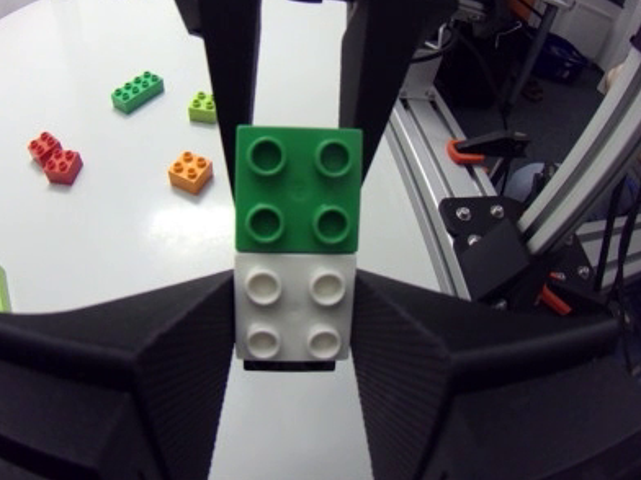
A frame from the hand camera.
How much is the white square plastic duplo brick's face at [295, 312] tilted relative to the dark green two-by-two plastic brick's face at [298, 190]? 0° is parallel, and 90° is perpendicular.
3 degrees

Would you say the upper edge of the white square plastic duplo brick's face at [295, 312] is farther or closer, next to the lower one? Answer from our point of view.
closer

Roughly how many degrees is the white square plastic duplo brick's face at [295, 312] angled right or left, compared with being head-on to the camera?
1 degree right

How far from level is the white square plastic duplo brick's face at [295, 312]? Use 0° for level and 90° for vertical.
42 degrees

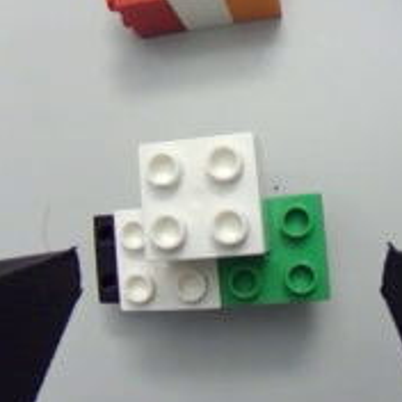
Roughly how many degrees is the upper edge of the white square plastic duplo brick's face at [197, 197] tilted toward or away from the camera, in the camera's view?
5 degrees away from the camera

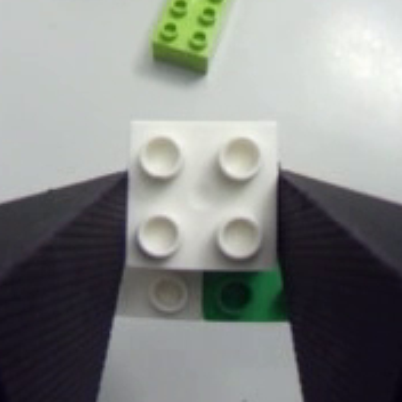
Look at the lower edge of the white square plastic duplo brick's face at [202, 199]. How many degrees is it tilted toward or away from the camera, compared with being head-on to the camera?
3 degrees away from the camera

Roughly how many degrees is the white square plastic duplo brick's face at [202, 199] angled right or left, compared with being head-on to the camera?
1 degree left

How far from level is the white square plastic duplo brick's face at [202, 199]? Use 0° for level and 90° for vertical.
16 degrees

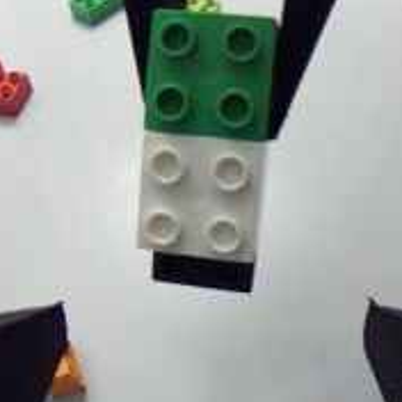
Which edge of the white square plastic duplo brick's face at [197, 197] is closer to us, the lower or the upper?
the upper edge

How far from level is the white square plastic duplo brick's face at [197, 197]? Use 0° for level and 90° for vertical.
43 degrees

